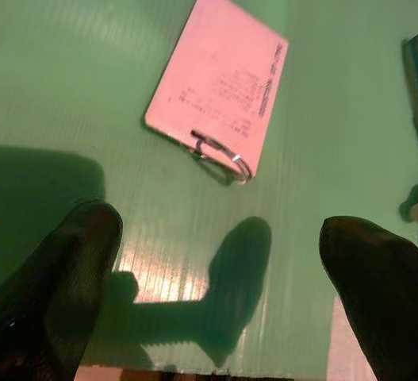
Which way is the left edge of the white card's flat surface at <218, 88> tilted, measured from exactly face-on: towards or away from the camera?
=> towards
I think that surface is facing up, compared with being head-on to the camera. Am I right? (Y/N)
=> Y
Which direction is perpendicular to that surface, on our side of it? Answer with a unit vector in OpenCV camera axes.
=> (0.44, -0.18, -0.88)
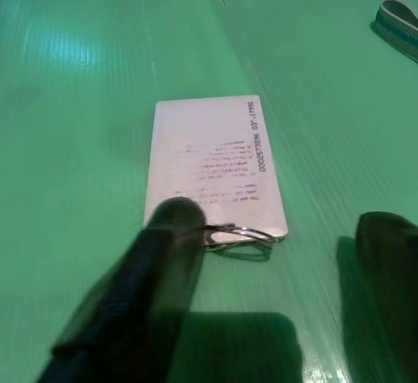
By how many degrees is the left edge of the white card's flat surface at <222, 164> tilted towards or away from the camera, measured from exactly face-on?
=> 2 degrees away
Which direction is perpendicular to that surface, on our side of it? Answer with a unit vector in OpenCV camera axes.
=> (-0.07, -0.59, -0.80)
